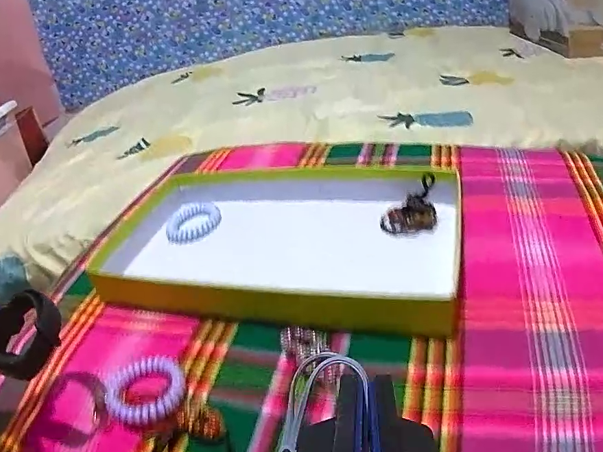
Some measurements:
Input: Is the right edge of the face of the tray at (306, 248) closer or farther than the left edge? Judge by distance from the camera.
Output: Closer
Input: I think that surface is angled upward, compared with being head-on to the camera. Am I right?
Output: Yes
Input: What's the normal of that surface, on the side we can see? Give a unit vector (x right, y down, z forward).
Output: (-0.18, -0.81, -0.55)
